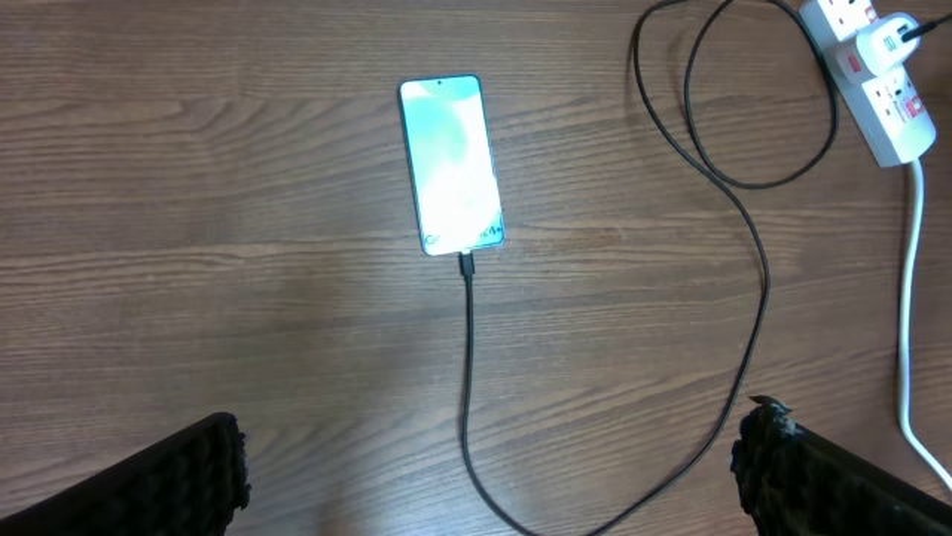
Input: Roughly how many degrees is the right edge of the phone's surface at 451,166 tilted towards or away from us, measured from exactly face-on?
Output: Away from us by 7 degrees.
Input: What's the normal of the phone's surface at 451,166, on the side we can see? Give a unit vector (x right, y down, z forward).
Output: [0.18, 0.00, -0.98]
